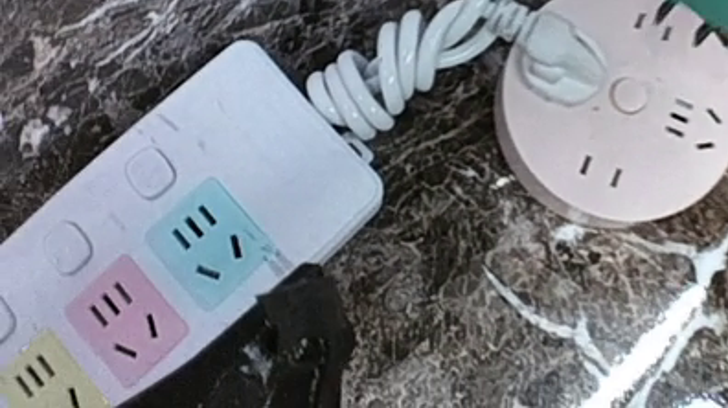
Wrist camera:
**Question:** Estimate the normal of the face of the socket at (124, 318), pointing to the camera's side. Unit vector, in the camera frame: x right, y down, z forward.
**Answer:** x=0.04, y=-0.14, z=-0.99

